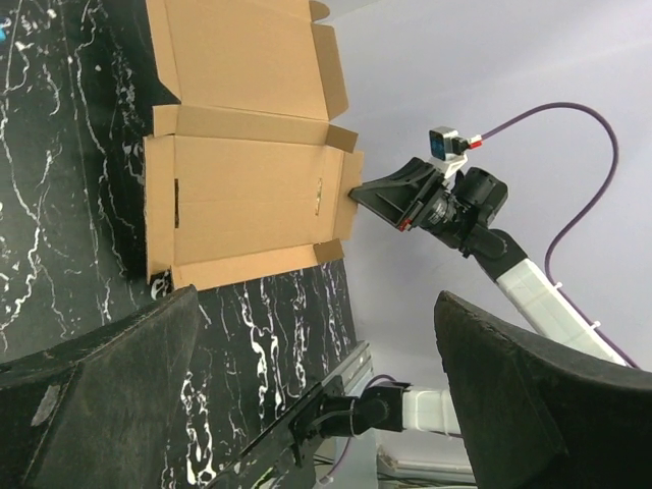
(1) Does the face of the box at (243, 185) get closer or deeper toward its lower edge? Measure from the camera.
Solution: Deeper
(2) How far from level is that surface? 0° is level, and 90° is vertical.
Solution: 30 degrees
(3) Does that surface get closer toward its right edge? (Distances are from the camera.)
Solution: No
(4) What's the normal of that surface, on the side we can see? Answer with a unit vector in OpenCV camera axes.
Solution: x=0.72, y=0.26, z=-0.64
